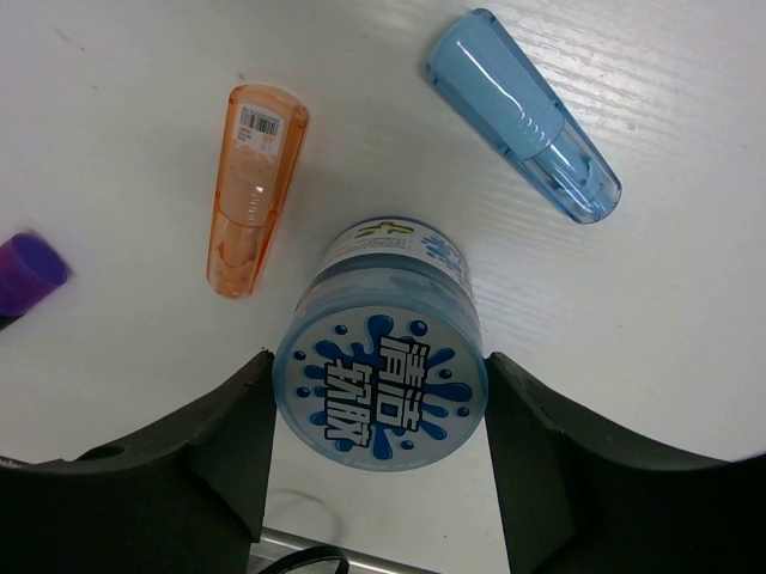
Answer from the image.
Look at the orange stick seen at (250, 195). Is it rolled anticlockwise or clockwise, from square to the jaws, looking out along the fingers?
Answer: Clockwise
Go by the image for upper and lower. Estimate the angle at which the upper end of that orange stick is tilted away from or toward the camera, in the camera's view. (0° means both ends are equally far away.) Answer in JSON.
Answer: {"direction": "toward", "degrees": 25}
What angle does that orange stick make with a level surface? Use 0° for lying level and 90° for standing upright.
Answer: 3 degrees
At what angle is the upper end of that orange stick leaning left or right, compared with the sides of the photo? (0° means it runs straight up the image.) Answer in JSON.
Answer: {"direction": "right", "degrees": 14}
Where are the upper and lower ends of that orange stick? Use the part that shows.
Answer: (276, 88) and (225, 297)
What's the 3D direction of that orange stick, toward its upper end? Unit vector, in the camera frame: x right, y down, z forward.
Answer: (0.35, -0.81, -0.48)
